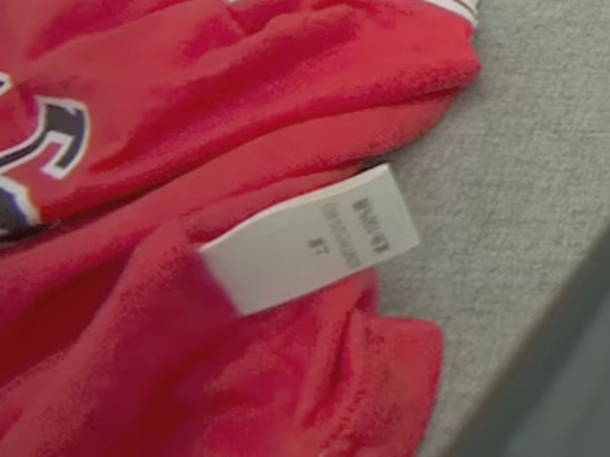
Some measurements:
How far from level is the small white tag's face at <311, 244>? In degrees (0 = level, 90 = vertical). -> 89 degrees
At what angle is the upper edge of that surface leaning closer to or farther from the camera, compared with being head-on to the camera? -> 48 degrees closer
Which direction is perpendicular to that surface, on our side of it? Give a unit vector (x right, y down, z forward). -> (0.21, 0.71, -0.67)
